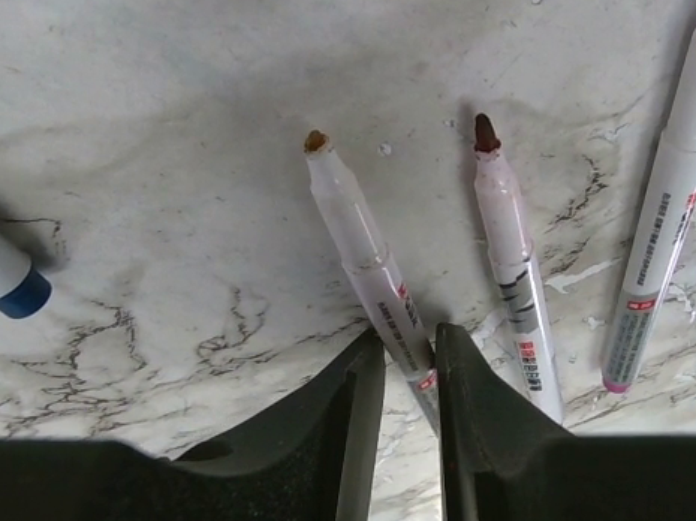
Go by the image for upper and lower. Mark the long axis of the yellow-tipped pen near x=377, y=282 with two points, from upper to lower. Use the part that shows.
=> x=306, y=133 and x=447, y=429
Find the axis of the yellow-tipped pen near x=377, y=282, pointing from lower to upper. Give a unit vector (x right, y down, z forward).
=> x=-0.32, y=-0.64, z=-0.70
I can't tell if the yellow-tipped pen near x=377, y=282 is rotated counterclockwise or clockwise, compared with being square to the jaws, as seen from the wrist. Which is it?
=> Counterclockwise.
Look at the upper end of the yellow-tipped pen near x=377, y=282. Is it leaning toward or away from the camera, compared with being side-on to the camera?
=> Toward the camera.
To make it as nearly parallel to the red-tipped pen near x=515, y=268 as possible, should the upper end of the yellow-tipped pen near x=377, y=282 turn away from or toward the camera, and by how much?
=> 0°.
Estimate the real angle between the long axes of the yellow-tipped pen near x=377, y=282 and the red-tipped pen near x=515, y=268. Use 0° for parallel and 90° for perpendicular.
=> 2°.
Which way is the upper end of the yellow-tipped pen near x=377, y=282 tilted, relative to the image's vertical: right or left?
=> Left.
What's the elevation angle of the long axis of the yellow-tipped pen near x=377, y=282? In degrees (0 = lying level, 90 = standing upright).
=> 4°.
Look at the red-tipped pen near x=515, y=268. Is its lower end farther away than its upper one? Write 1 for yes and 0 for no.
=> 1
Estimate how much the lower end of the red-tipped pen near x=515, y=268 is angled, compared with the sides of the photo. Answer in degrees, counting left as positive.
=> -13
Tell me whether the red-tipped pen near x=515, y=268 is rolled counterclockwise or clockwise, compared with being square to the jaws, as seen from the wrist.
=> Counterclockwise.
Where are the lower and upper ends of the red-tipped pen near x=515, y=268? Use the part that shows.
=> x=550, y=426 and x=479, y=112
